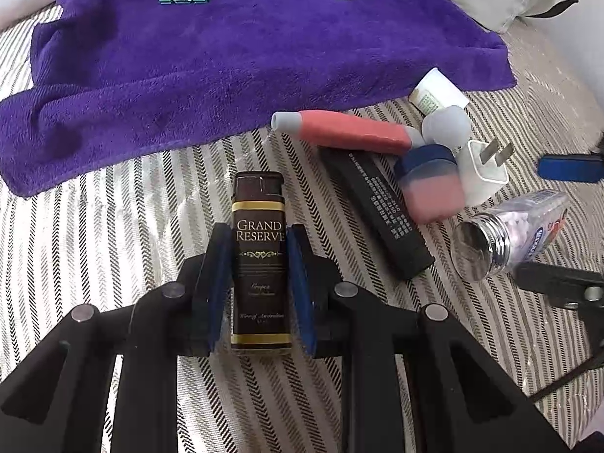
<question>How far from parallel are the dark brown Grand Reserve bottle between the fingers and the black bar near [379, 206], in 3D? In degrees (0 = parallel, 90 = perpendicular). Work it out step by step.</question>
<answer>Ends: upper [258, 171]; lower [262, 353]
Axis, lower to upper (right, down, forward): [-0.08, -0.95, 0.31]
Other ends: upper [333, 140]; lower [422, 273]
Other axis, lower to upper: [-0.48, -0.84, 0.24]
Result: 24 deg</answer>
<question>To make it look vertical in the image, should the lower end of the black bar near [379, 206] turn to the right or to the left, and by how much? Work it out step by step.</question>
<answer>Ends: lower [422, 273]; upper [333, 140]
Result: turn it 34 deg left</answer>
